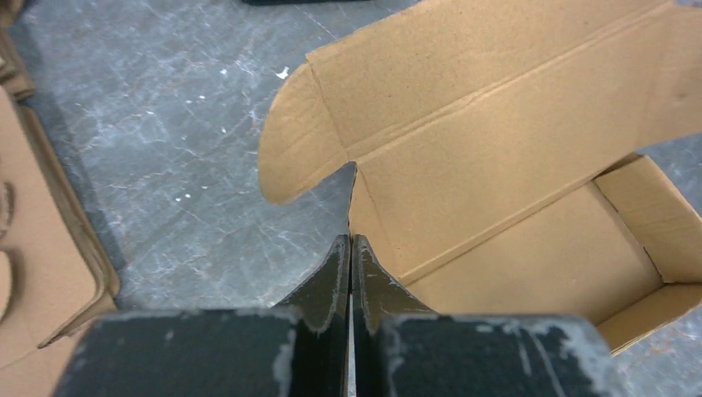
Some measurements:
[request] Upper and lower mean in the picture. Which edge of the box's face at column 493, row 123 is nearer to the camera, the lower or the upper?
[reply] The upper edge.
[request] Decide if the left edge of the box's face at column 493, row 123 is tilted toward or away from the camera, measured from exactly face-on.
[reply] Toward.
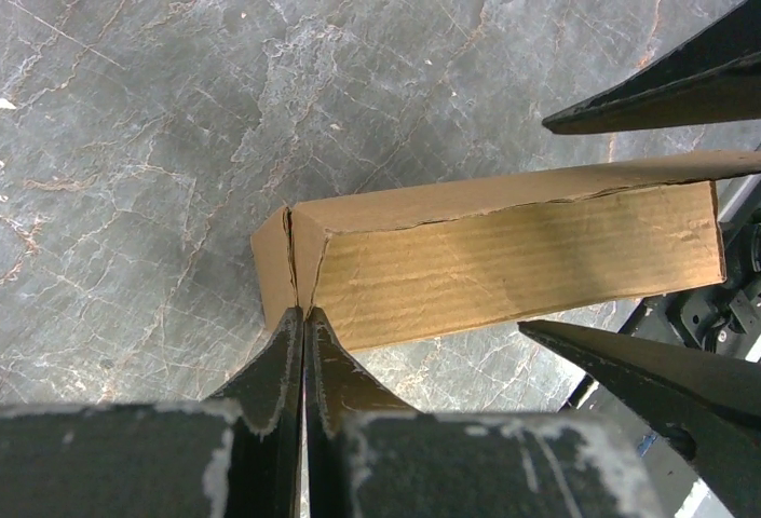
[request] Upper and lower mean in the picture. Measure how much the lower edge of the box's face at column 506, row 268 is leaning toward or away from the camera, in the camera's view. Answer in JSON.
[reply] {"direction": "toward", "degrees": 2}
